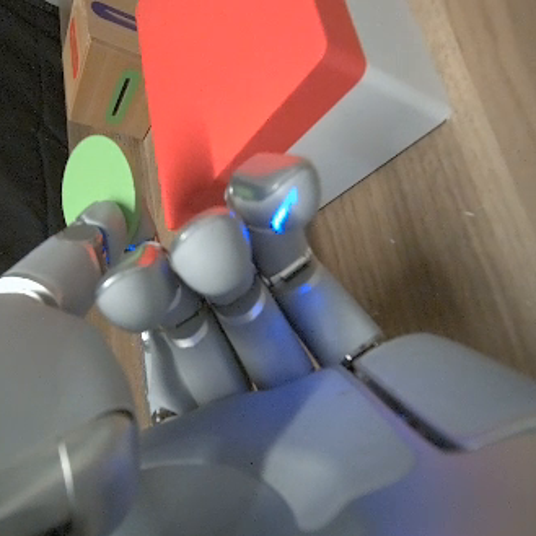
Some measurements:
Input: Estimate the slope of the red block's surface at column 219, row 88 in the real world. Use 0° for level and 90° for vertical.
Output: 1°
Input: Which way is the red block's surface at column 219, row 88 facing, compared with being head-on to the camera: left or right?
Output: Left
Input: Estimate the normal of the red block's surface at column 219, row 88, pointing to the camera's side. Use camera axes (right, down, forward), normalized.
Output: [-0.70, -0.06, -0.71]
